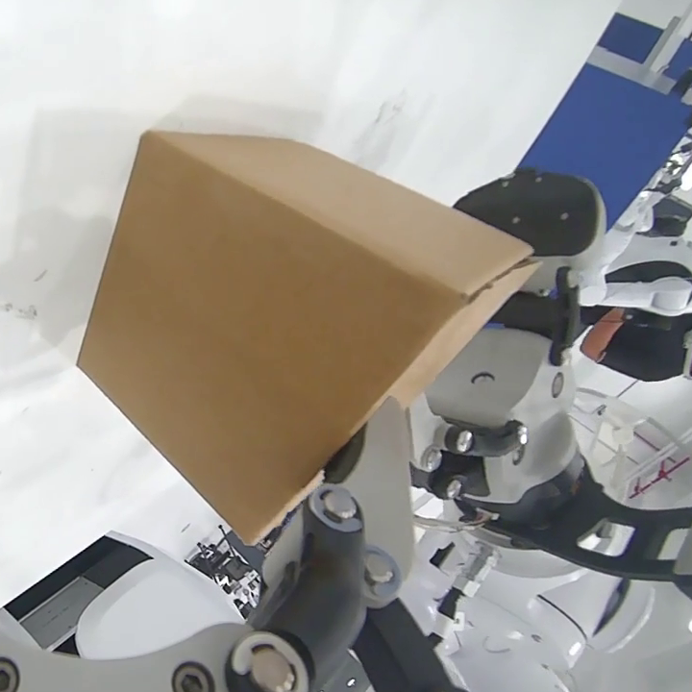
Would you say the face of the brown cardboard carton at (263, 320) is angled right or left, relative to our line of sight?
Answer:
left
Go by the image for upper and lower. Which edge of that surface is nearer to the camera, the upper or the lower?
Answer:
upper
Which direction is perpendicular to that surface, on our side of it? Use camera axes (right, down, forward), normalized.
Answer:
x=-0.33, y=0.28, z=-0.90
